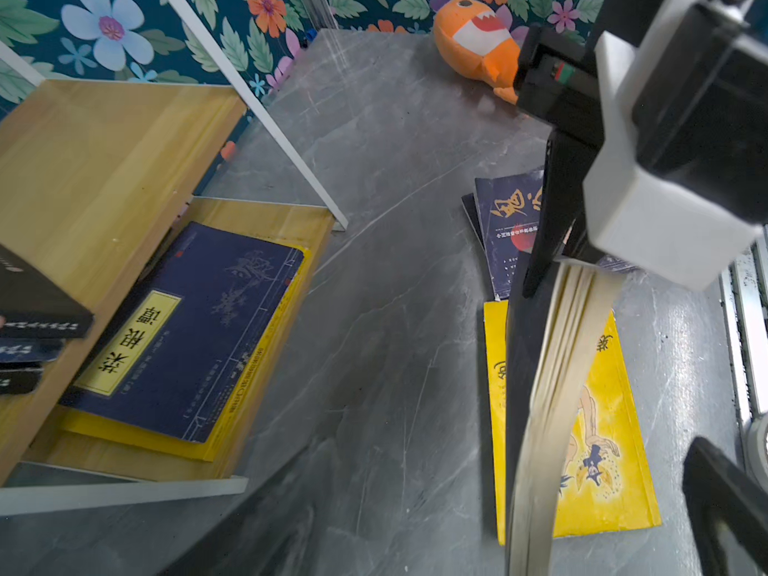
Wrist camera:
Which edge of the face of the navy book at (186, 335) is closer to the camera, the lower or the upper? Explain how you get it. Normal (right, down, forward): [-0.17, -0.42, -0.89]
Result: the lower edge
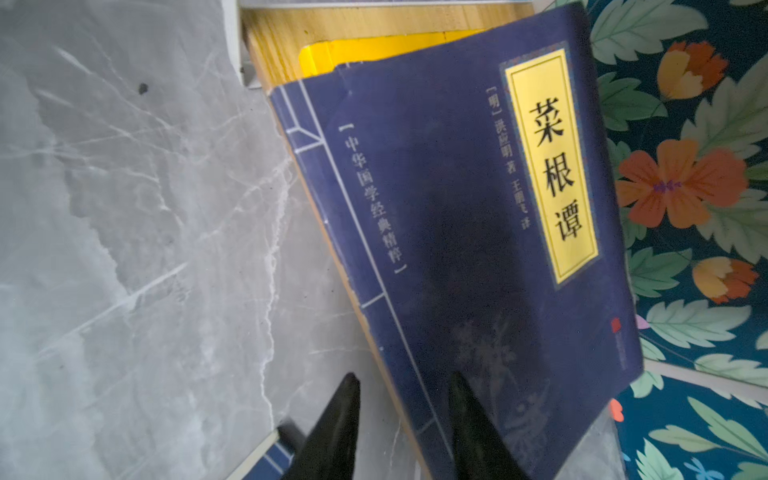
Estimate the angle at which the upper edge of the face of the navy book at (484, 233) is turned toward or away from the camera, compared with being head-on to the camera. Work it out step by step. Normal (right, down, forward): [0.37, 0.05, -0.93]
Result: 2° toward the camera
